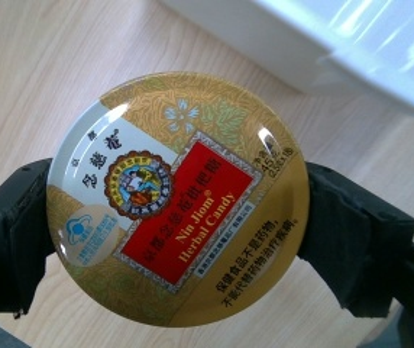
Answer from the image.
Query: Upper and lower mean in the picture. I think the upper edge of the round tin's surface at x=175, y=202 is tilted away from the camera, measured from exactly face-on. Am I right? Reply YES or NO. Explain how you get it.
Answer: Normal (right, down, forward): [0.17, 0.14, -0.97]
Result: NO
